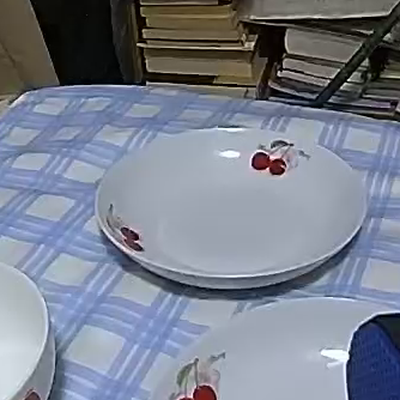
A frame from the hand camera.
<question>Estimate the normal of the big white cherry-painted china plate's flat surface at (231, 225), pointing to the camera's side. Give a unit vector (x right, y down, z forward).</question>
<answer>[-0.04, -0.82, -0.58]</answer>
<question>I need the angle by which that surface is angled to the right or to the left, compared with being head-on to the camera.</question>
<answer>left by 1°</answer>
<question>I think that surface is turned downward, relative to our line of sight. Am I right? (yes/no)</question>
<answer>no</answer>
